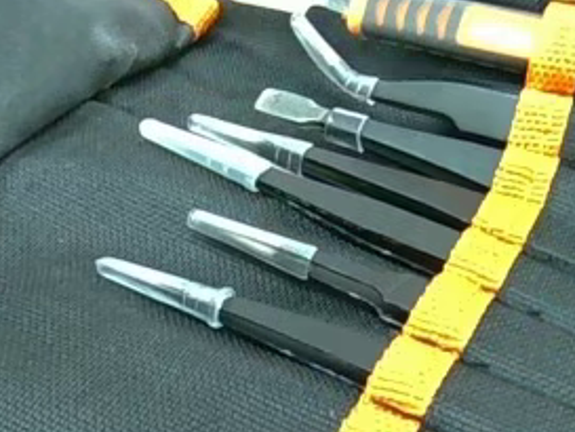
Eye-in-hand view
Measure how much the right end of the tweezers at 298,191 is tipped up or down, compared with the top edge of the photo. down by 23°
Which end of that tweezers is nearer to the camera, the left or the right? the right end
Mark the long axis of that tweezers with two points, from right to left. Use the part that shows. 449,255 and 140,124
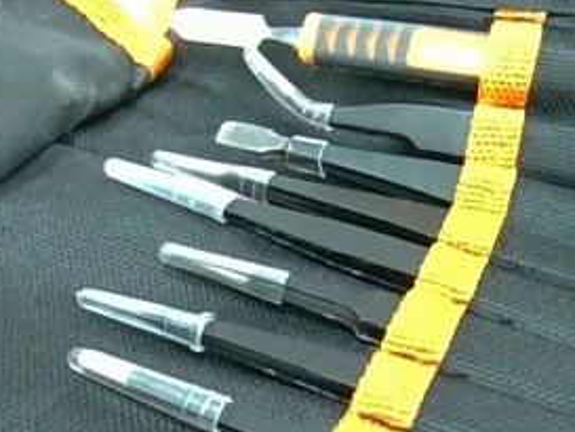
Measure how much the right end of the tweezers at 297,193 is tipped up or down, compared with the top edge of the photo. down by 14°
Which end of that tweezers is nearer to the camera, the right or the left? the right end
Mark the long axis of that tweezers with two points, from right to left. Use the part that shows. 441,228 and 150,157
